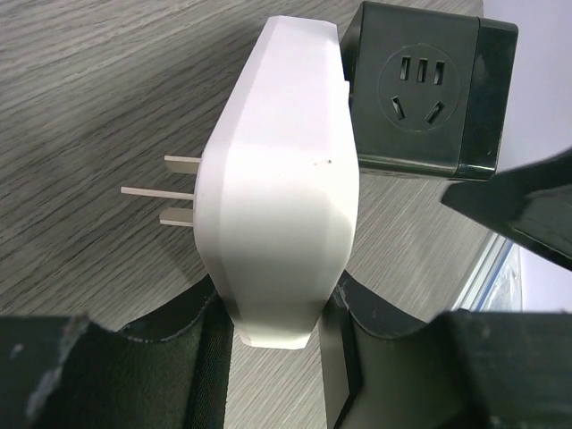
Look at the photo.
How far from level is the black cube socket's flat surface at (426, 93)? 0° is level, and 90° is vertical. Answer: 42°.
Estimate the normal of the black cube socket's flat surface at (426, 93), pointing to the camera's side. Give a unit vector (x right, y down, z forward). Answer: (0.02, 0.07, -1.00)
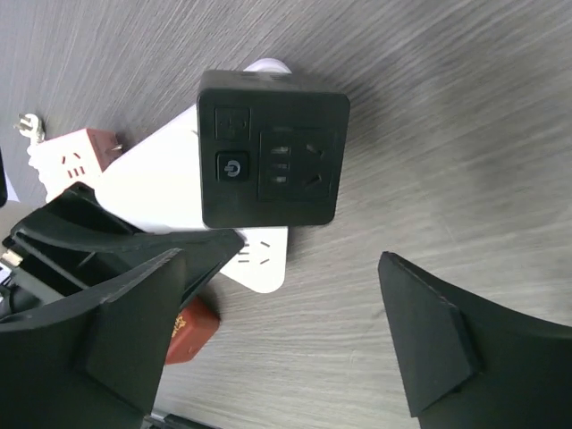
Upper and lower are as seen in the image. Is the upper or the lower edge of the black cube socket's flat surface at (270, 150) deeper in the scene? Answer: Lower.
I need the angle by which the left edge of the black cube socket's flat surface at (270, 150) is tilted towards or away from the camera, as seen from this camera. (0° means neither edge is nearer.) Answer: Towards by 6°.
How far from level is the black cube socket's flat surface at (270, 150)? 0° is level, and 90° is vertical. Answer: 47°.
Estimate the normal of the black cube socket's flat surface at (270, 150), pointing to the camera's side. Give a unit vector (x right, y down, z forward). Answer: (0.14, 0.41, -0.90)
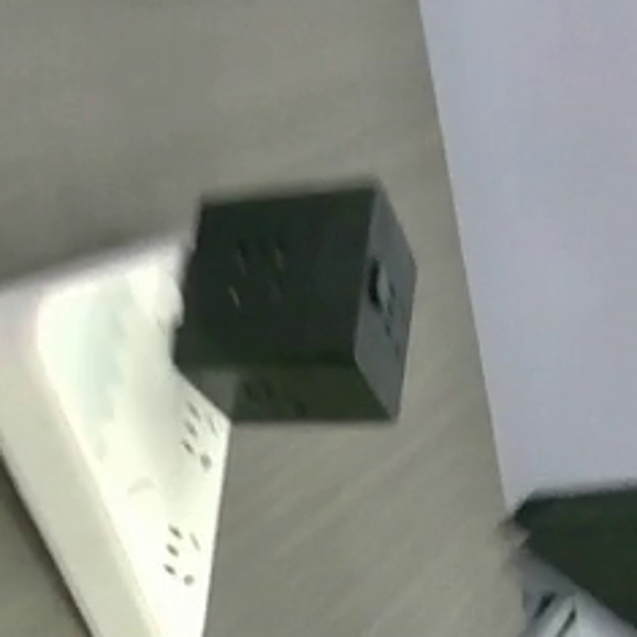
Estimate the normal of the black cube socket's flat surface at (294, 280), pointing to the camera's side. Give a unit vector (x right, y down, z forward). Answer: (-0.28, -0.43, -0.86)
